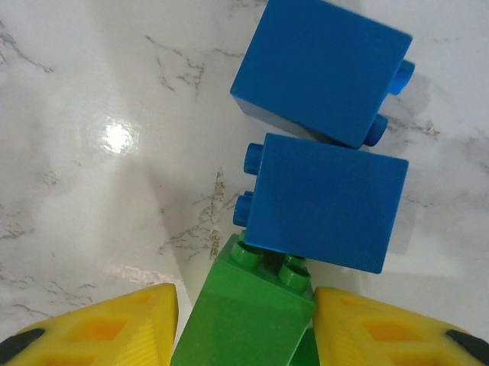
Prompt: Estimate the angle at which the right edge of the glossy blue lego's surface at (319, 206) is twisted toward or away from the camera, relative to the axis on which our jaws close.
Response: toward by 6 deg

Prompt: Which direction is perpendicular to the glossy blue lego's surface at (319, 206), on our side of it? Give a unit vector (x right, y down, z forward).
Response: [-0.12, 0.04, -0.99]

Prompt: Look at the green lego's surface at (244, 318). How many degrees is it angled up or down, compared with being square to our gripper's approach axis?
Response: up by 21 deg

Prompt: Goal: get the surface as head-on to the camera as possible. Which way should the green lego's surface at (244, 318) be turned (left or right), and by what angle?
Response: turn it right by 8 deg

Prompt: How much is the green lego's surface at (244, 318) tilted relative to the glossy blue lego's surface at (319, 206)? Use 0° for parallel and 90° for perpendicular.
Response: 1 deg

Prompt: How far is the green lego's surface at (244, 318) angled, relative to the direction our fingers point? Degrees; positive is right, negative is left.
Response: -7

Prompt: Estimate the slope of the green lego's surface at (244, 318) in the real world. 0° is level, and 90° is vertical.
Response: 1 deg

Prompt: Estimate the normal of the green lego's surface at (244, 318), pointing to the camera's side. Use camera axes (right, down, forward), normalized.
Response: [-0.13, 0.05, -0.99]

